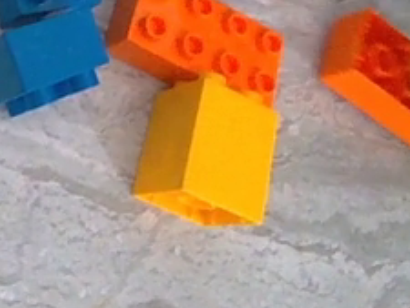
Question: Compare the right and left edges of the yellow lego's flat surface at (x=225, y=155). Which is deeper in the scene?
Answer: Right.

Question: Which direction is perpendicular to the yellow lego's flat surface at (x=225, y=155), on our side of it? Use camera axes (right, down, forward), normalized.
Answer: (0.58, -0.10, -0.81)

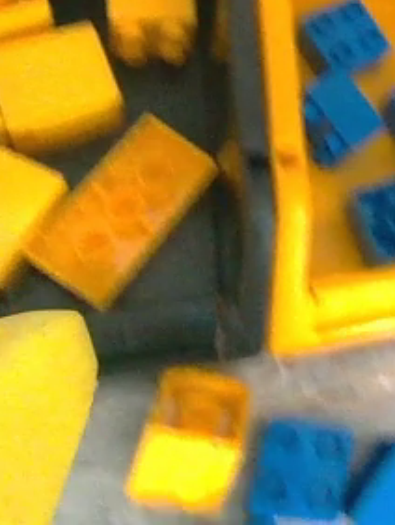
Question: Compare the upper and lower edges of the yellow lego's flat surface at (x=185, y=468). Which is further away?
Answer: Lower.

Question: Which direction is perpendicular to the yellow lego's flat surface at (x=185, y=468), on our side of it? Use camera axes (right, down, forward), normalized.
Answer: (-0.08, 0.47, -0.88)

